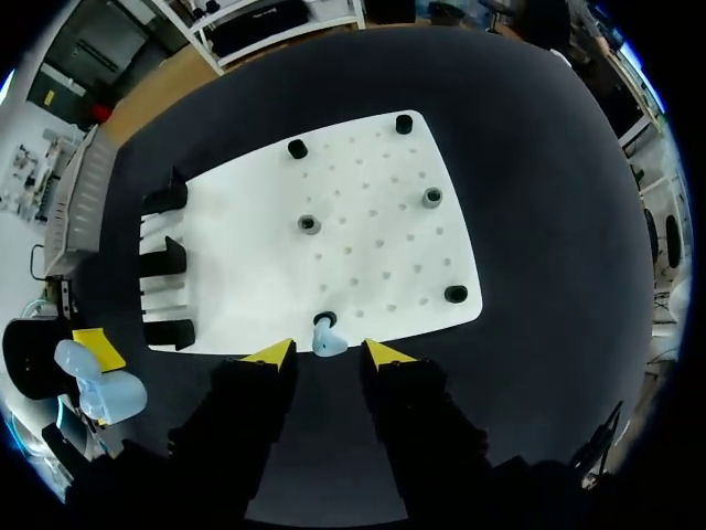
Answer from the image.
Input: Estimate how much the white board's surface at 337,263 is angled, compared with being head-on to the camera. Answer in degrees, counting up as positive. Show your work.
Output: Normal (right, down, forward): (-0.11, -0.10, -0.99)
Result: 6
